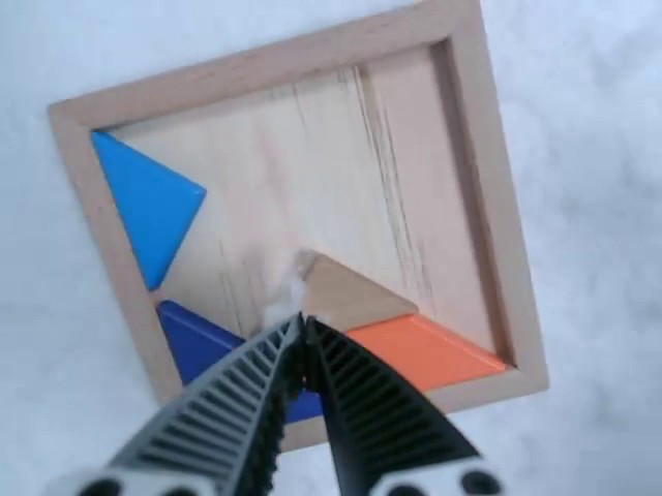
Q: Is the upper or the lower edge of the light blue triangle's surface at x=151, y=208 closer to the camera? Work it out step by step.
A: Normal (right, down, forward): x=0.01, y=0.25, z=-0.97
Result: Upper.
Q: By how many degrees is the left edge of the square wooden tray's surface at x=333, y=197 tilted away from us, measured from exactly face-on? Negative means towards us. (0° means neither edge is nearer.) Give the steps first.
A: Normal (right, down, forward): x=0.01, y=0.25, z=-0.97
Result: -1
